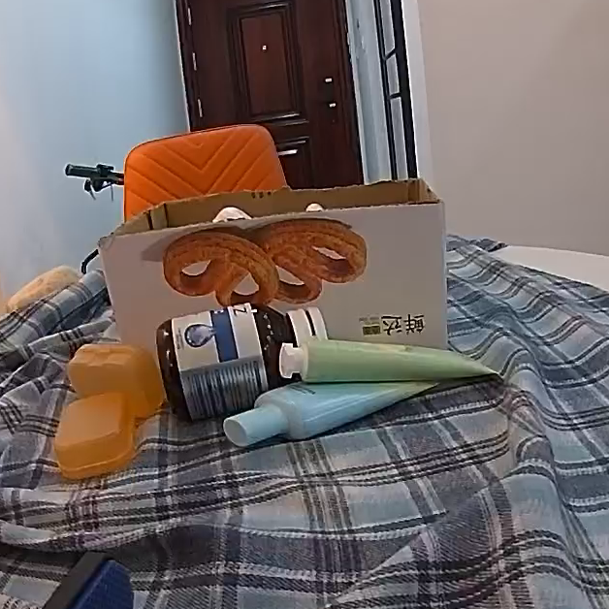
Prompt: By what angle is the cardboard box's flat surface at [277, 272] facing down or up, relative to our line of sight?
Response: 16 degrees down

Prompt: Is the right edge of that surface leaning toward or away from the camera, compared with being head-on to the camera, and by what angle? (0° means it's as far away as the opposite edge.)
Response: 8 degrees toward the camera

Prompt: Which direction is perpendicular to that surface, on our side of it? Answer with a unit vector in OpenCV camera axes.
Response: [-0.09, 0.33, -0.94]

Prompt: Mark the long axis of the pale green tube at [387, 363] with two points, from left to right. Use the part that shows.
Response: [279, 360] and [494, 367]

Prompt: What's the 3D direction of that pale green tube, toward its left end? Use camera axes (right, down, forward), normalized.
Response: [-0.98, -0.06, -0.20]

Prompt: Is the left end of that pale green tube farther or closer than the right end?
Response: closer

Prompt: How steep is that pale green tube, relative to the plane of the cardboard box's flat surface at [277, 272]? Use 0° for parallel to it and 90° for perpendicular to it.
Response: 15 degrees

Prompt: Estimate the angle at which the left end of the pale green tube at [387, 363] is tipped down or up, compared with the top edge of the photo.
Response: 2 degrees up

